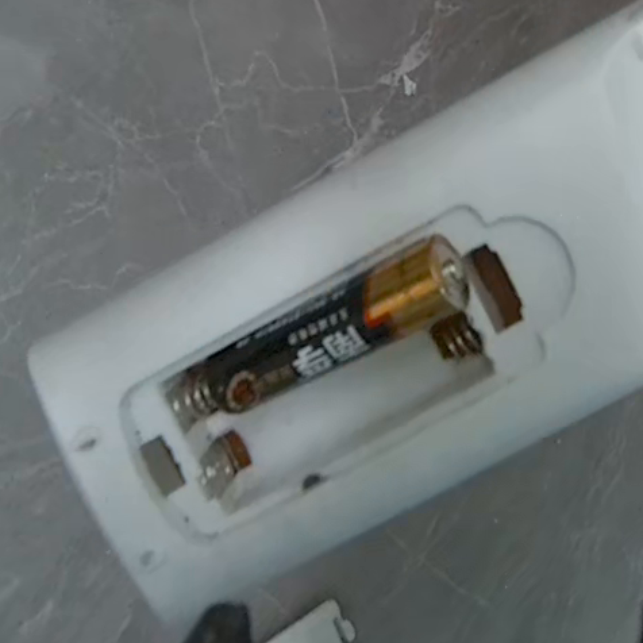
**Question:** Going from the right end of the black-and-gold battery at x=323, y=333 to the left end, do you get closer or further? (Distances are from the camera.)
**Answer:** Further

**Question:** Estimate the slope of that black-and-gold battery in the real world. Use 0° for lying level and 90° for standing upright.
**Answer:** 43°

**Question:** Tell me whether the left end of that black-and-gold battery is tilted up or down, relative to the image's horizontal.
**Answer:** Down

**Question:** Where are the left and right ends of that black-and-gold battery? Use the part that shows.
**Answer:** x=172, y=408 and x=463, y=263

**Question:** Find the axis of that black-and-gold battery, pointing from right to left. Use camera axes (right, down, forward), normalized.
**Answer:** (-0.82, 0.37, 0.43)

